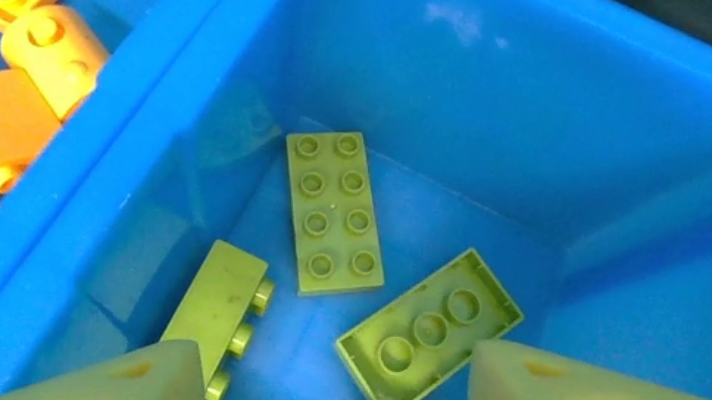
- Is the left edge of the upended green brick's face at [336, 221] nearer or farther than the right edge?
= Nearer.
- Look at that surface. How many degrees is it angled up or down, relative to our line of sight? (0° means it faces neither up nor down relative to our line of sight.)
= 18 degrees up.
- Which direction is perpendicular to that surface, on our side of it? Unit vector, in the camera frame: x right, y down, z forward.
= x=0.22, y=-0.33, z=-0.92
